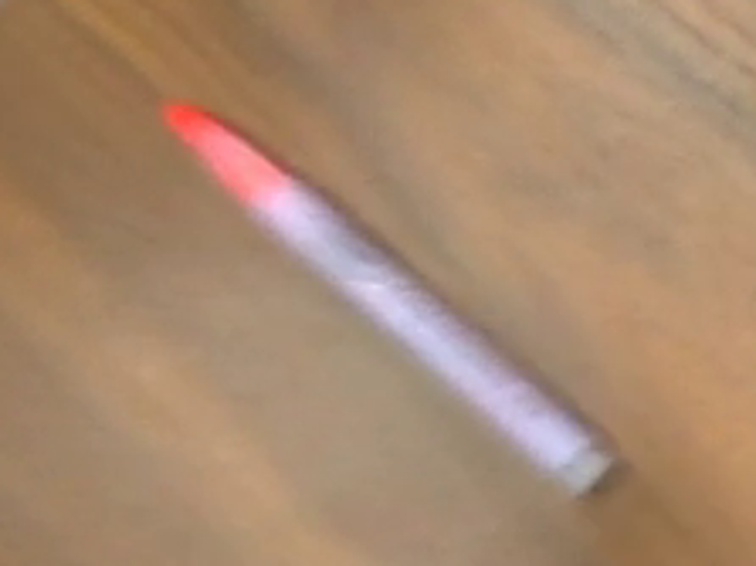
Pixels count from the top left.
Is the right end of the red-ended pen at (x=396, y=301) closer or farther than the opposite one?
Closer
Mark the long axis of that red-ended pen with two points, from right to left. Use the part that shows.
(x=606, y=481) and (x=166, y=104)
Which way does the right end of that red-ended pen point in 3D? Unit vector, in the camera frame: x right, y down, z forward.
(0.73, 0.62, -0.28)
